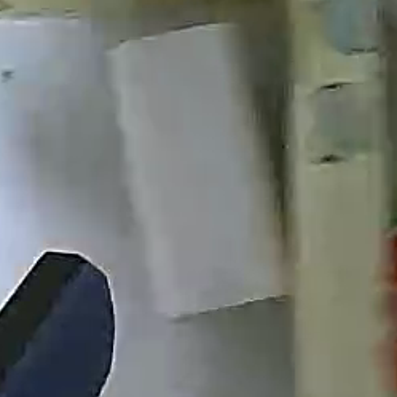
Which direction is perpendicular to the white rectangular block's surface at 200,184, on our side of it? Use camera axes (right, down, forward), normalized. x=-0.15, y=-0.11, z=-0.98
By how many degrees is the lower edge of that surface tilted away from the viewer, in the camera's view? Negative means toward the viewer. -7
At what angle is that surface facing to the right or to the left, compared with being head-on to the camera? 9 degrees left
